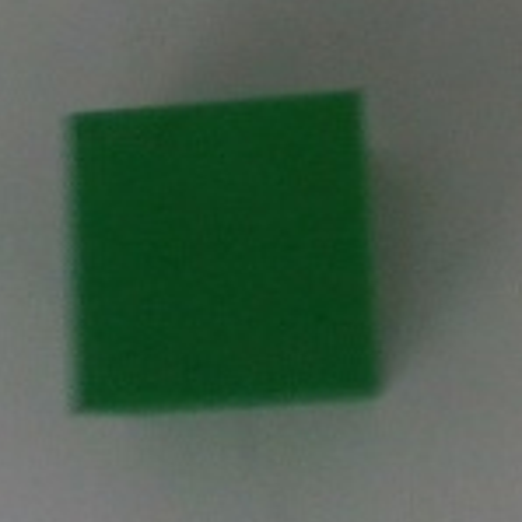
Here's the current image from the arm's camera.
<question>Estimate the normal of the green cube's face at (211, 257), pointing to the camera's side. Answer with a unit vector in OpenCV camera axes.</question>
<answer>x=-0.11, y=-0.04, z=-0.99</answer>
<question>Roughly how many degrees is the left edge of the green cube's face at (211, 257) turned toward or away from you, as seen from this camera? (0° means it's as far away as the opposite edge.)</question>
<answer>8° away.</answer>
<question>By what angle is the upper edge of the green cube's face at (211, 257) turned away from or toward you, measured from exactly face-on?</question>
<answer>2° away.</answer>
